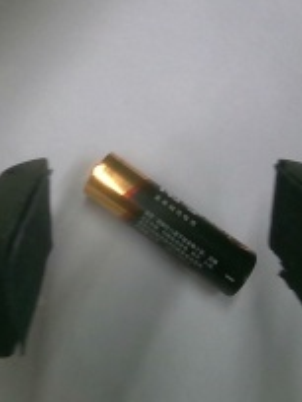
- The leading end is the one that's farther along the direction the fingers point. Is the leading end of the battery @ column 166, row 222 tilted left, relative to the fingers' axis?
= yes
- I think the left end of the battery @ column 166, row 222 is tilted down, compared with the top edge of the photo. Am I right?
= no
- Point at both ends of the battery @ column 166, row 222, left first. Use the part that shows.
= column 91, row 170 and column 247, row 279
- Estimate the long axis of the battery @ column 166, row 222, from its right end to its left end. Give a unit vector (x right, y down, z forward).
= (-0.82, -0.57, 0.04)
